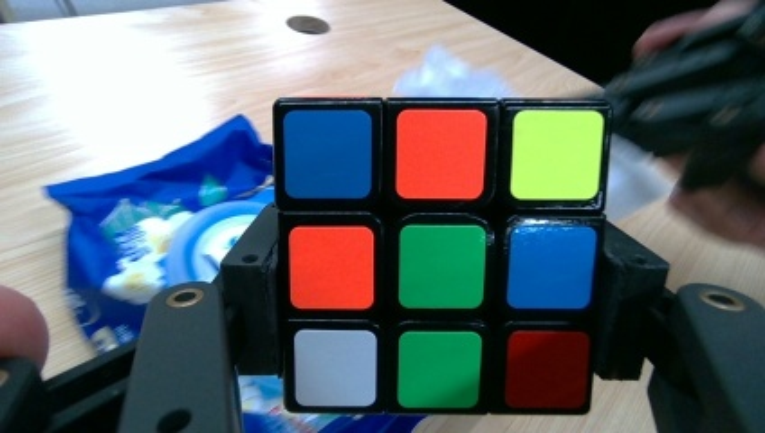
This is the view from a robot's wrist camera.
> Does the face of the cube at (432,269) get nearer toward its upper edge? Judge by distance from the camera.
yep
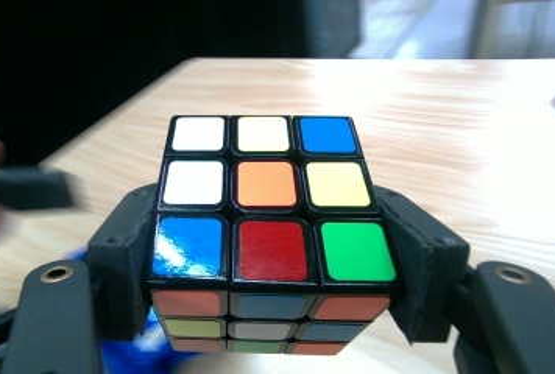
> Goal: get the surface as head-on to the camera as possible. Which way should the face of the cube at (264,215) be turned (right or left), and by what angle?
turn it 5 degrees left
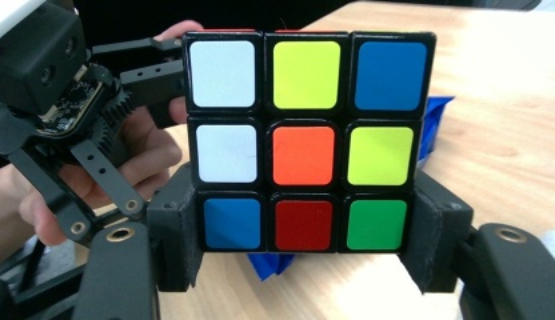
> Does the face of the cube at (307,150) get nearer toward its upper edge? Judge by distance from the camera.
yep
